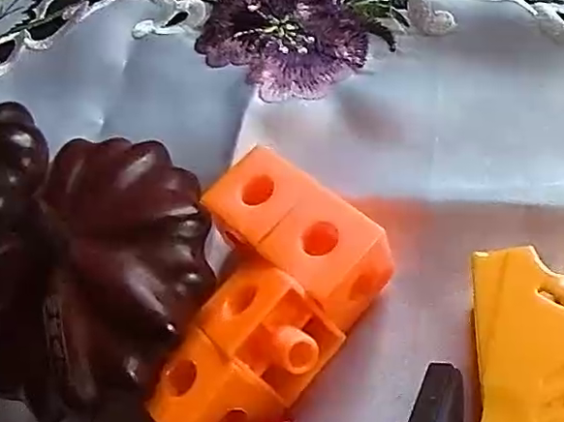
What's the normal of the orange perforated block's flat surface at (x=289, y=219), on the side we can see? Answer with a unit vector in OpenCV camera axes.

(-0.25, -0.53, -0.81)

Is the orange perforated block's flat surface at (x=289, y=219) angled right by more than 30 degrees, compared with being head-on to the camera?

no

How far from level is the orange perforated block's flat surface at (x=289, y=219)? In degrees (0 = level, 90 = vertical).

3 degrees

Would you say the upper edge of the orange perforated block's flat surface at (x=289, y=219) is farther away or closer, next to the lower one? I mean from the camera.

farther away

